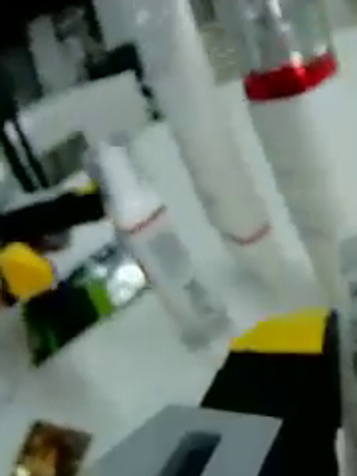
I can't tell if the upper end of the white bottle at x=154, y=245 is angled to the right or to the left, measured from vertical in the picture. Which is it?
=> Left.
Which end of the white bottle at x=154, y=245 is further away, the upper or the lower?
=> Lower.
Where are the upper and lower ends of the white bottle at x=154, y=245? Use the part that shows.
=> x=104, y=143 and x=215, y=341
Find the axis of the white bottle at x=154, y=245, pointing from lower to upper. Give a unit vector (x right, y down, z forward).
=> x=-0.44, y=-0.82, z=-0.36
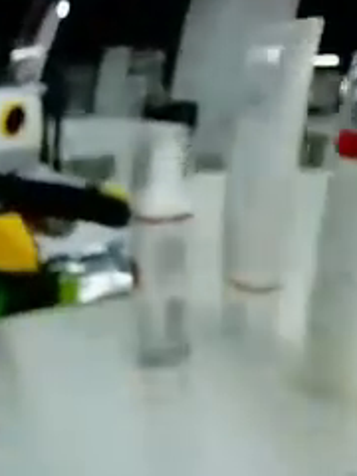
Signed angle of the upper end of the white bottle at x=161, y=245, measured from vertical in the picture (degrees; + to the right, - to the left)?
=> 0
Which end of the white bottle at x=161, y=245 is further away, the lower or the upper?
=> Lower.
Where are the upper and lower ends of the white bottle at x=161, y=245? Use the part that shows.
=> x=168, y=125 and x=167, y=365
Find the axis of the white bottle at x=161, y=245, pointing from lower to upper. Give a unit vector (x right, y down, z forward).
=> x=0.00, y=-0.97, z=-0.23
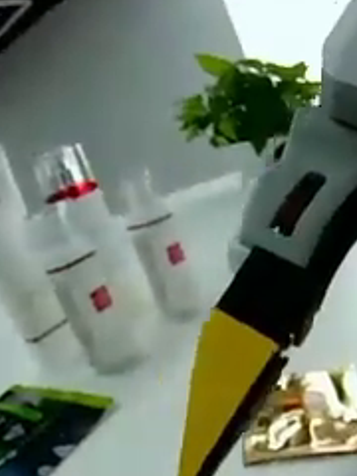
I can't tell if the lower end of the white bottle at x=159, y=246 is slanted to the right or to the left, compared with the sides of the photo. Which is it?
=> Right.
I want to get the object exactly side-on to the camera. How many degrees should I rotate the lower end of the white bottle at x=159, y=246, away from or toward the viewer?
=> Turn it toward the viewer by 6°.
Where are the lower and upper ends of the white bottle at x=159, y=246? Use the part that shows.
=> x=184, y=318 and x=133, y=175
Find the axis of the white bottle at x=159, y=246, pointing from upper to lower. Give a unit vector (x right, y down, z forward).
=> x=0.30, y=0.95, z=0.10
